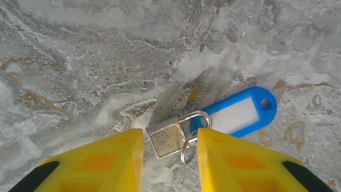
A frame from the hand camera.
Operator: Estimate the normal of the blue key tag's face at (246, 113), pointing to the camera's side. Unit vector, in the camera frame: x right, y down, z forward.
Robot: x=0.05, y=0.28, z=-0.96
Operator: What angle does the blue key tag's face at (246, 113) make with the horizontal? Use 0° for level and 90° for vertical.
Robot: 3 degrees
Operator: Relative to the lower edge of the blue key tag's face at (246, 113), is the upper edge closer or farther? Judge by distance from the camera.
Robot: Closer
